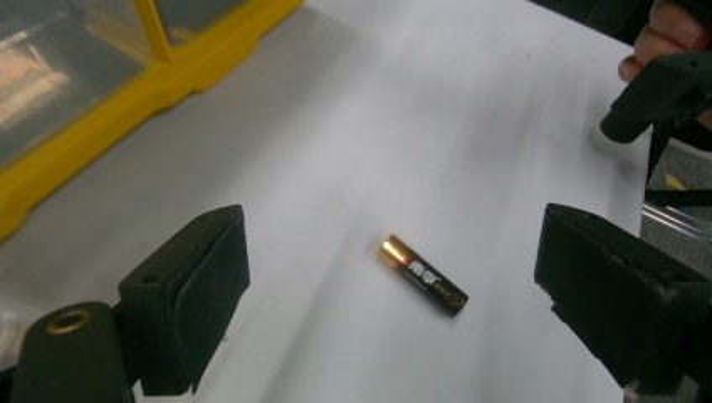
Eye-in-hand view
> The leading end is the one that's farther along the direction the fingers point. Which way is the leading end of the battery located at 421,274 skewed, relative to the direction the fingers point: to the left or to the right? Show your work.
Ends: left 383,242; right 461,309
Axis, right to left (right, down, forward): [-0.75, -0.63, 0.21]
Fingers: [0.00, -0.30, 0.95]
Result: Left.
